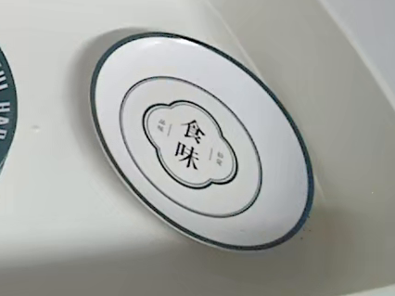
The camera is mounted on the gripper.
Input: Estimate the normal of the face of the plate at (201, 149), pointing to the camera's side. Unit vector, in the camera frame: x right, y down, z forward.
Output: (0.52, -0.45, -0.72)
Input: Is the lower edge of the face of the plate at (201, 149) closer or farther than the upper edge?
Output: closer
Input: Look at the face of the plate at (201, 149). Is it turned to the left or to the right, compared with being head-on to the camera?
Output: right
